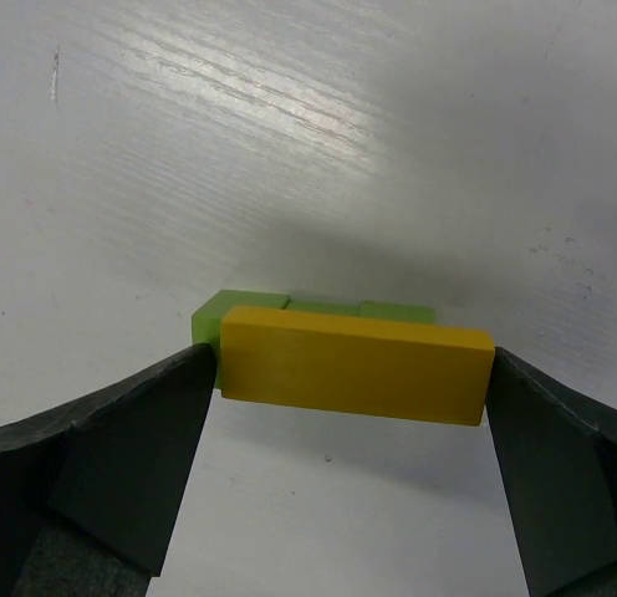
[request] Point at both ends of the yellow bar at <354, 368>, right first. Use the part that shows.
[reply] <492, 384> and <217, 352>
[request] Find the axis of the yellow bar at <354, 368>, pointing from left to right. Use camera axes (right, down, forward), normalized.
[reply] [0.98, 0.11, -0.18]
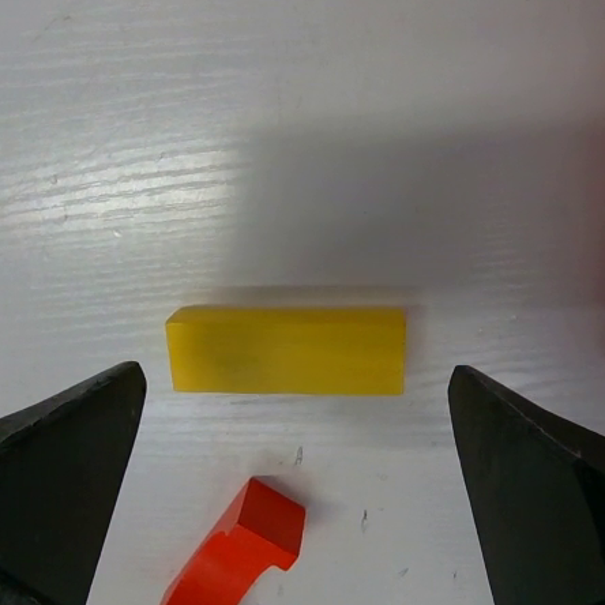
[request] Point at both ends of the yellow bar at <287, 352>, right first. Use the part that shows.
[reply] <405, 353> and <166, 351>
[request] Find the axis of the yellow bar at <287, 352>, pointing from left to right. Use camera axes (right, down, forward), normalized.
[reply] [0.99, 0.00, -0.12]
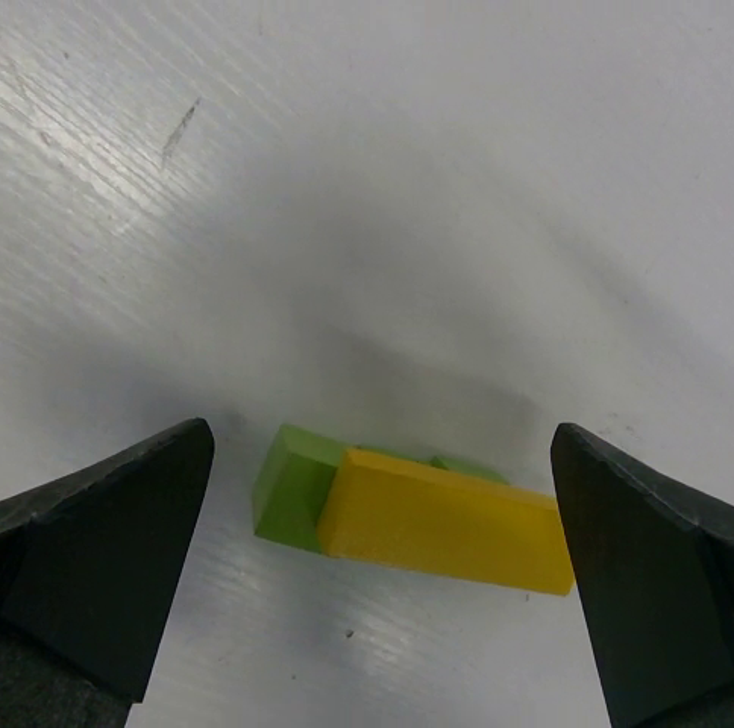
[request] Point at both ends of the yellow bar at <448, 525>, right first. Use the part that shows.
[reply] <576, 559> and <327, 492>
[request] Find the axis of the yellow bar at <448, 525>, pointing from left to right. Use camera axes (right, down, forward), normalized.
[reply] [0.91, 0.32, 0.26]
